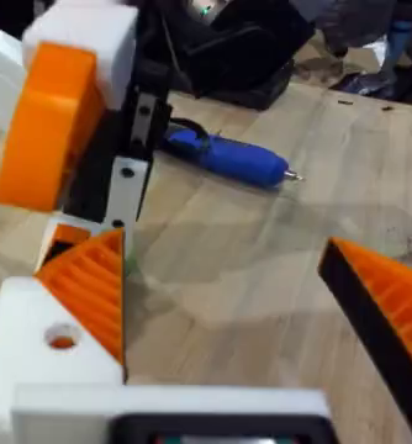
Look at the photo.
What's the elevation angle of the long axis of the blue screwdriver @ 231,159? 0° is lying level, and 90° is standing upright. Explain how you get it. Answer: Ends: left 163,138; right 302,180
Axis, right to left (right, down, forward): (-0.90, -0.35, 0.27)
Up: (0.16, -0.81, -0.56)
Result: 0 deg
